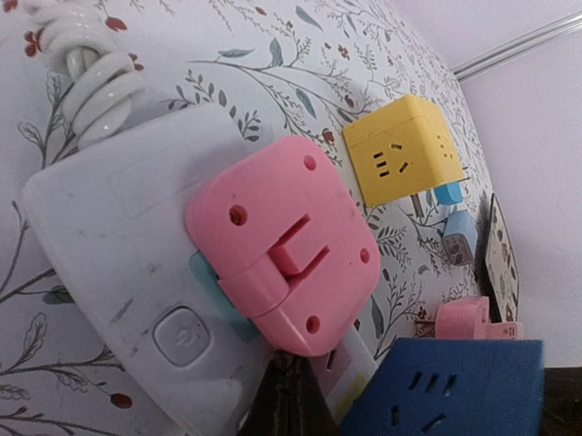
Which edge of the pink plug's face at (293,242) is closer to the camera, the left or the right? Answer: Left
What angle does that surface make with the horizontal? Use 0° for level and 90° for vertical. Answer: 2°
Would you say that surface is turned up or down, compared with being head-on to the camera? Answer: Up
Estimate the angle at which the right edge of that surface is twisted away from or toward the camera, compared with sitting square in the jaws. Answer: 38° away
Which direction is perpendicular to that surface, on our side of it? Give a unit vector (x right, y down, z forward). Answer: (0.62, -0.24, -0.75)
